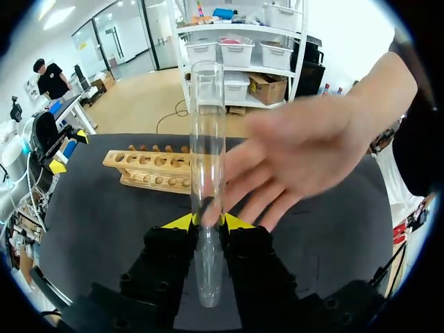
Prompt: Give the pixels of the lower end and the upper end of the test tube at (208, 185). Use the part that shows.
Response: (209, 307) and (209, 61)

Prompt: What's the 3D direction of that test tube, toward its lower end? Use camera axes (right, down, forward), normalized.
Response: x=0.00, y=1.00, z=-0.04

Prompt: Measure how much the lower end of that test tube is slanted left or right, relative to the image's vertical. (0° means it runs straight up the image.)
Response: 0 degrees

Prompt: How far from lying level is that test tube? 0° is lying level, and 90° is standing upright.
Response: 30 degrees

